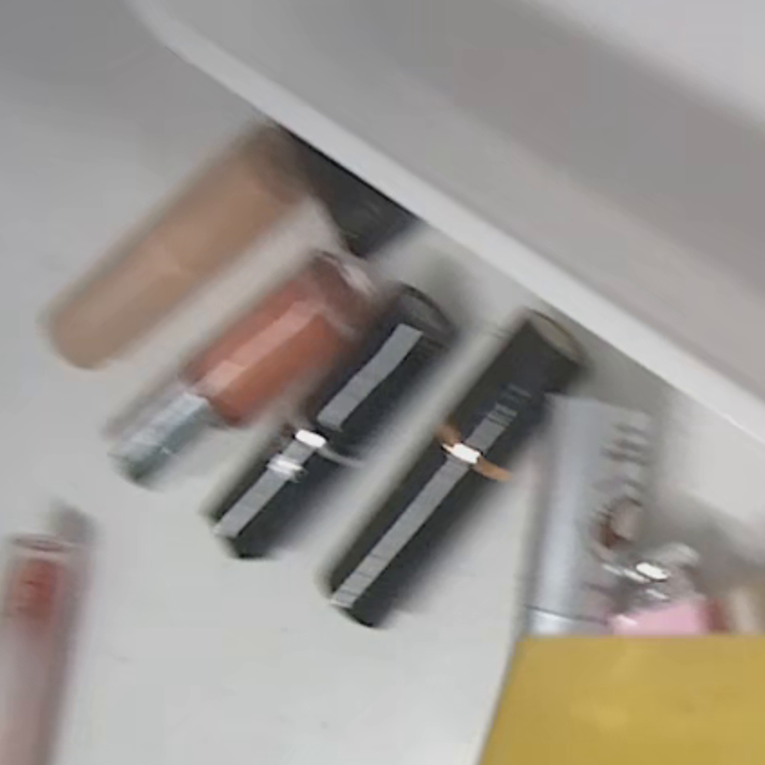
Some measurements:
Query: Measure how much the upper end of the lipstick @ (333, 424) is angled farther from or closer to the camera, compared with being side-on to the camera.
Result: 25° closer to the camera
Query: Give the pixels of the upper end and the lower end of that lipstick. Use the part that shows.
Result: (435, 303) and (228, 548)
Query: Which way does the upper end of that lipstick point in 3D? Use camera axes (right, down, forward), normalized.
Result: x=0.62, y=-0.69, z=-0.36
